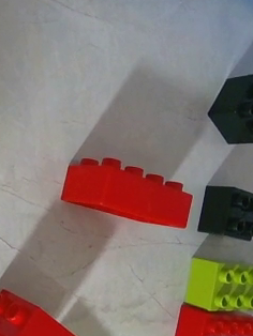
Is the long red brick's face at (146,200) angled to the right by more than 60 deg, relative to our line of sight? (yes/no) No.
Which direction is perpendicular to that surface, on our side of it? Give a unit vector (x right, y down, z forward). x=0.70, y=0.05, z=-0.72
